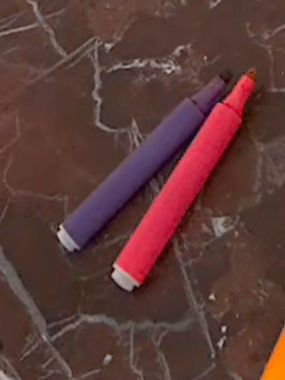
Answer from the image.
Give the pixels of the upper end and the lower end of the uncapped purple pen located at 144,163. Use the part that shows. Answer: 225,81 and 62,247
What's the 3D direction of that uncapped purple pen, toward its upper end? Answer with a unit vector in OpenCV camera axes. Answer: (0.73, -0.68, -0.06)
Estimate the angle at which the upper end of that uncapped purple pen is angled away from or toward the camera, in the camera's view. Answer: Toward by 2°
